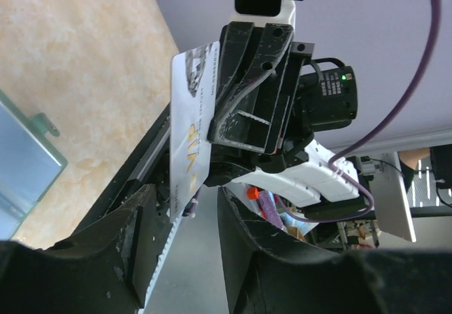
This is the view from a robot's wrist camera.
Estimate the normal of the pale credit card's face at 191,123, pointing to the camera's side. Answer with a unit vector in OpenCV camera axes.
x=0.94, y=0.23, z=-0.24

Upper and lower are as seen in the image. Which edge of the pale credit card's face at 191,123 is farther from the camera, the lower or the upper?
lower

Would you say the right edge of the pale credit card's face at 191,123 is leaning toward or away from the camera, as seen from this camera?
away

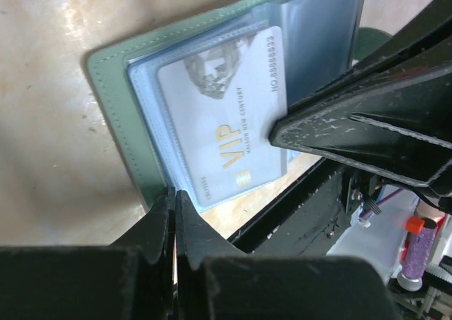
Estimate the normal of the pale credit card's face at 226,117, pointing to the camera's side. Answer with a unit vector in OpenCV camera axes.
x=0.39, y=0.47, z=-0.80

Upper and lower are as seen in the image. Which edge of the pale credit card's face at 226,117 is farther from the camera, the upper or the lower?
lower

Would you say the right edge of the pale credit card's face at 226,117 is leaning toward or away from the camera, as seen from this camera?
away

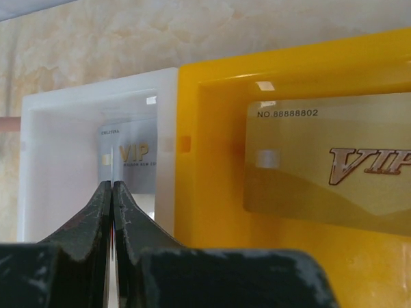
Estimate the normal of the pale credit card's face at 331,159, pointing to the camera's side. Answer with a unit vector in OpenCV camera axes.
x=-0.38, y=-0.02, z=-0.93

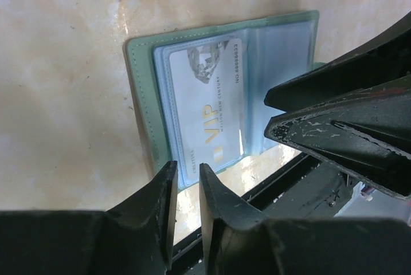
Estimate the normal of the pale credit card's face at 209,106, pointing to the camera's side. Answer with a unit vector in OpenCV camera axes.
x=0.61, y=0.29, z=-0.74

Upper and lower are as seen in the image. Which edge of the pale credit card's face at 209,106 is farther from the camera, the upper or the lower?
lower

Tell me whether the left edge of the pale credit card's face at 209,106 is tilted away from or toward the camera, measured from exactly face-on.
toward

